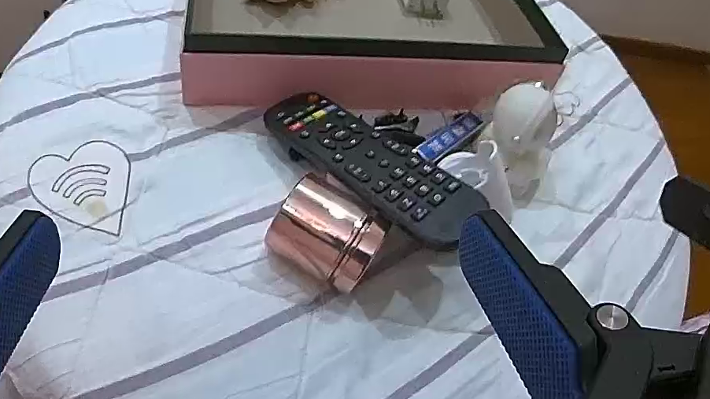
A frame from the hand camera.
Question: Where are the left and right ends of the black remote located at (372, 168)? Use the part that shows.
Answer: (276, 97) and (467, 238)

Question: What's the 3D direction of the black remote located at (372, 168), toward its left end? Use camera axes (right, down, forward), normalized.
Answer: x=-0.66, y=-0.55, z=0.51

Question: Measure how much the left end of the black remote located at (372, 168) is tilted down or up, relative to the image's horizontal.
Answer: 36° up

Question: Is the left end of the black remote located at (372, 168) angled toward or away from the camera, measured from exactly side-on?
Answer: away

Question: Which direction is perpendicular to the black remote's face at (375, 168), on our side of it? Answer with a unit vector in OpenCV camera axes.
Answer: x=0.03, y=-0.69, z=-0.72

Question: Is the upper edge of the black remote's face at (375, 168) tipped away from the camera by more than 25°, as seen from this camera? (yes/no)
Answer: yes

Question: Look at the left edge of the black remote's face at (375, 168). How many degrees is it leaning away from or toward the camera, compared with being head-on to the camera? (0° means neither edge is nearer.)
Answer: 4° toward

